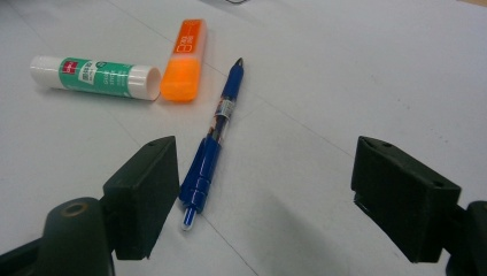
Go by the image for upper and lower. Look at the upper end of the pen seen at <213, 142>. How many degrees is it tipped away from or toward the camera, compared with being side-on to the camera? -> 39° away from the camera
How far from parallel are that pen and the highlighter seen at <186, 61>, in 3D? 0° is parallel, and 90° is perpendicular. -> 12°
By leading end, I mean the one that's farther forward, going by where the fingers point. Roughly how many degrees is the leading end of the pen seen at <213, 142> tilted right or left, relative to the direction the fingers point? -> 14° right
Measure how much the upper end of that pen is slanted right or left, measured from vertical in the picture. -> 20° right
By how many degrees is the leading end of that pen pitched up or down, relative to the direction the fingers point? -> 34° up
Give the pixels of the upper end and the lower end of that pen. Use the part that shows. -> <242, 58> and <182, 228>
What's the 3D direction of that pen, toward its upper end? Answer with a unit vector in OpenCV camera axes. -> x=0.21, y=-0.77, z=0.60
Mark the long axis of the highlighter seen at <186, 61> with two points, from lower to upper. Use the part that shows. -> <175, 103> and <197, 17>
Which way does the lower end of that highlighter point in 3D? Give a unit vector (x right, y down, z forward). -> x=-0.01, y=0.77, z=-0.63
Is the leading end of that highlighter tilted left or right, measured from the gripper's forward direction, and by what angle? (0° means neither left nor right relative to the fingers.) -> 0°
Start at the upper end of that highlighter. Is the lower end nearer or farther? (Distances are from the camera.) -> Nearer
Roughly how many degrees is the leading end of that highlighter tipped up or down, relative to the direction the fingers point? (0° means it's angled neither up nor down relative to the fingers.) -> 33° up
